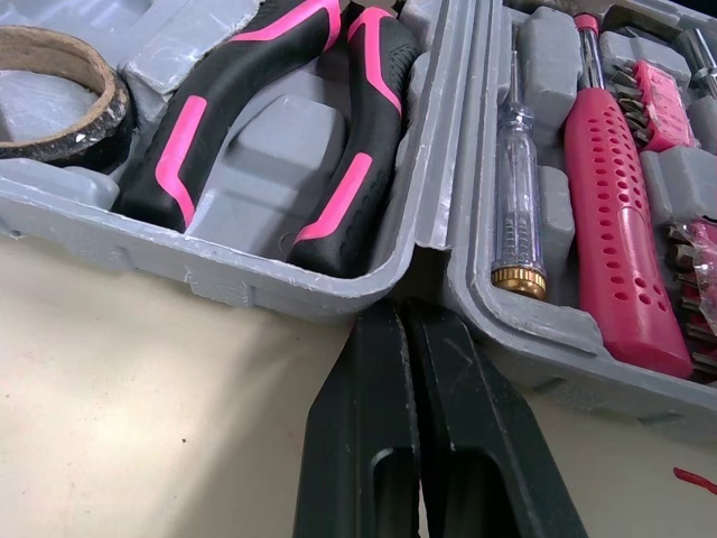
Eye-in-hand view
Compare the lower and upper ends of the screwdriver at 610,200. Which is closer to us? lower
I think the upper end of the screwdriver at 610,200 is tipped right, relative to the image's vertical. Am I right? no
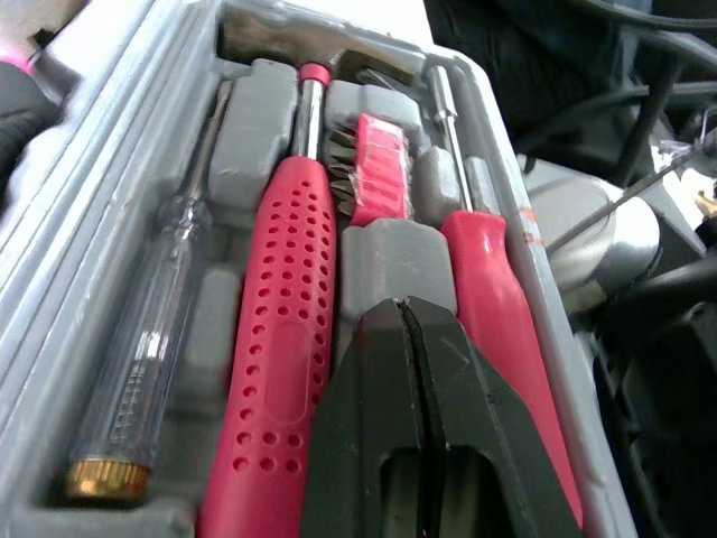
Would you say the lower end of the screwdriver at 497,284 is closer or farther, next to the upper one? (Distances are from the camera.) closer
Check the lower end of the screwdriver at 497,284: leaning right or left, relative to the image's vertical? right
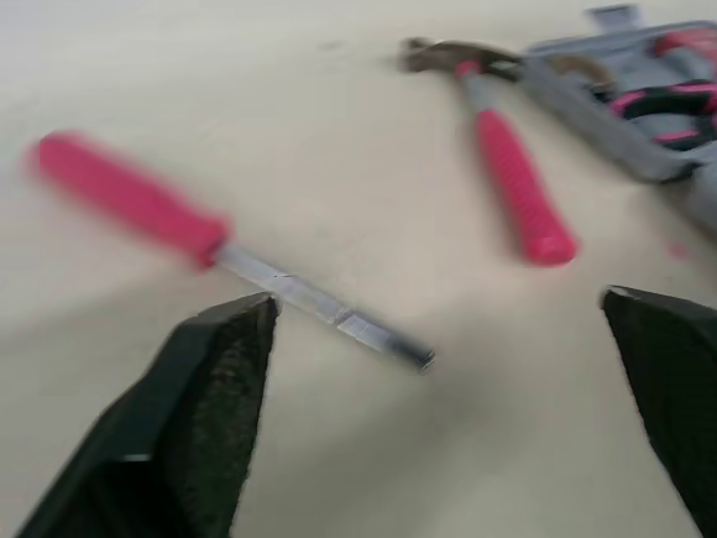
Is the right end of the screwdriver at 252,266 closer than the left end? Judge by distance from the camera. yes
